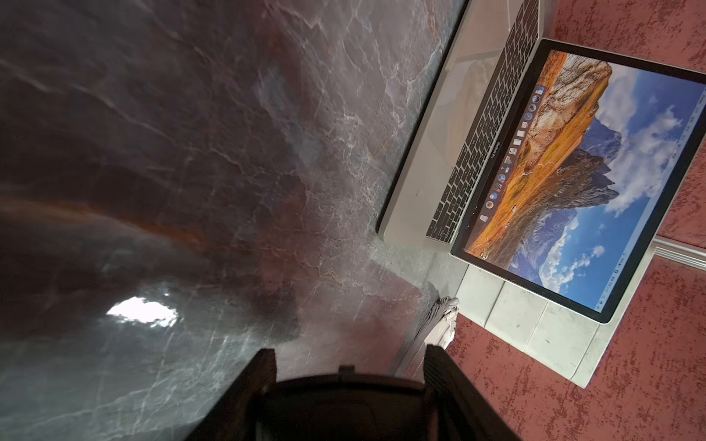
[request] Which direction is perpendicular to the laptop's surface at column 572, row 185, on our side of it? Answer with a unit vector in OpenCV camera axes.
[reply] x=-0.26, y=-0.02, z=-0.97
